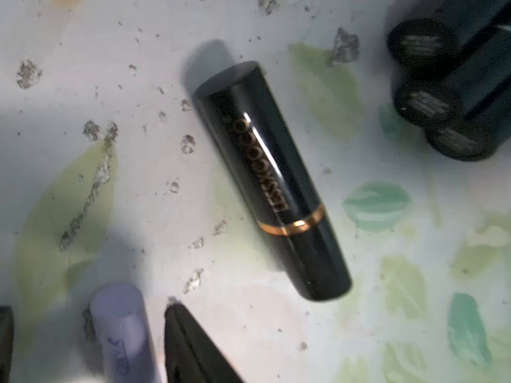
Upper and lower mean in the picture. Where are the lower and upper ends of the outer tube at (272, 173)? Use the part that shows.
(329, 299) and (224, 70)
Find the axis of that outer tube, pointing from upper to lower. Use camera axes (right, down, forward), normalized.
[0.34, 0.79, 0.50]
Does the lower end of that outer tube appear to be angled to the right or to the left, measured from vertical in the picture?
To the right
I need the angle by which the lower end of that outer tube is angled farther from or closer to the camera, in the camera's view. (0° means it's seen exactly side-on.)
31 degrees farther from the camera
